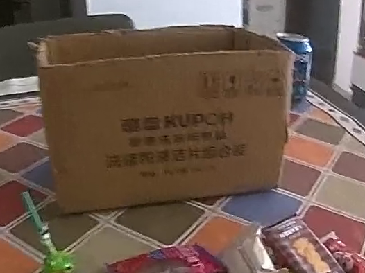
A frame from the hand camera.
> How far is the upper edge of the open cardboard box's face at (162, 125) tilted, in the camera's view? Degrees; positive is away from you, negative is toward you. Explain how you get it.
Normal (right, down, forward): x=0.24, y=0.42, z=-0.88
Result: -24
